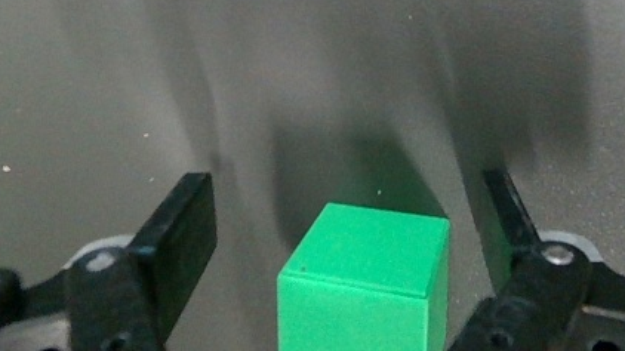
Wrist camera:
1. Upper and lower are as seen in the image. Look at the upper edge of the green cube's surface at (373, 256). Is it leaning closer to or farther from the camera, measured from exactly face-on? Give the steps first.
Normal (right, down, forward): (-0.01, -0.91, -0.42)
Result: farther from the camera
